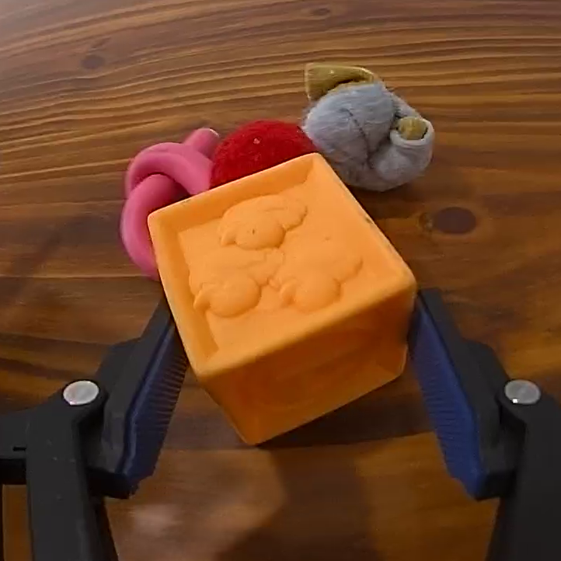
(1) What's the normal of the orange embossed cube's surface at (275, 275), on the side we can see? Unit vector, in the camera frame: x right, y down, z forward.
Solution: (-0.17, -0.56, -0.81)
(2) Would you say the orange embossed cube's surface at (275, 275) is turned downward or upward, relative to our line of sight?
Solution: Up
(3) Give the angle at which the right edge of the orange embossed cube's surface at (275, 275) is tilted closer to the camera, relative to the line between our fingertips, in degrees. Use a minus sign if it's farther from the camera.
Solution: 9
